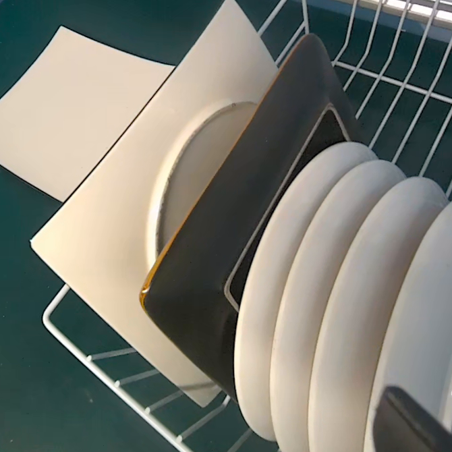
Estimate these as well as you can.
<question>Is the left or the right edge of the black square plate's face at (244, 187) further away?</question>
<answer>Right</answer>
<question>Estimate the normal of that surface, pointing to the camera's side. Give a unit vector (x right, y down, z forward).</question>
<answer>x=0.52, y=0.01, z=-0.86</answer>
